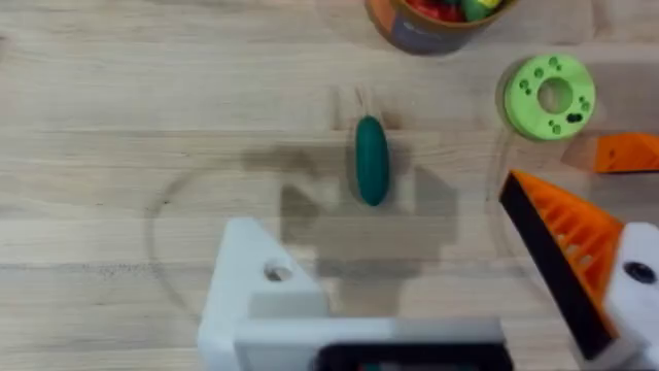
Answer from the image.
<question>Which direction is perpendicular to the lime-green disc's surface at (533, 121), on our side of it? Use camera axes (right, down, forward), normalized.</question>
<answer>(0.06, 0.03, -1.00)</answer>
